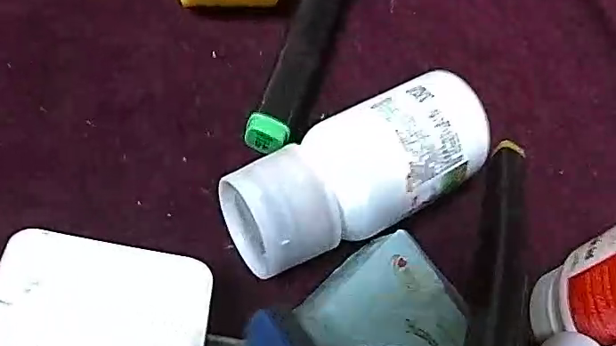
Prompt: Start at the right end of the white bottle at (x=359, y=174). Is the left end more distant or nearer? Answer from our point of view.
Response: Nearer

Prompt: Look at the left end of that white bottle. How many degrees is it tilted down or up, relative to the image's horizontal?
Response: 28 degrees down

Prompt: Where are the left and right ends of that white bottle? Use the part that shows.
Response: (x=232, y=238) and (x=481, y=104)

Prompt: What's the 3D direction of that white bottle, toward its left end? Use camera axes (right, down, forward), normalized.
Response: [-0.85, 0.41, -0.33]

